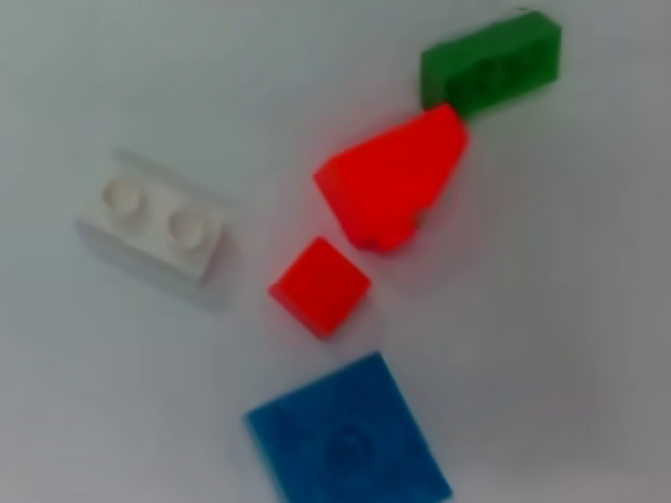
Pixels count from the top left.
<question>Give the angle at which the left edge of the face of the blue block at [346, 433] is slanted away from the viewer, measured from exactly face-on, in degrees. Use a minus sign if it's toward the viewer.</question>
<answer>-15</answer>
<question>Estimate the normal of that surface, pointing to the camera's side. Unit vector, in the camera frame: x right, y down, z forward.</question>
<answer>(0.25, -0.17, -0.95)</answer>
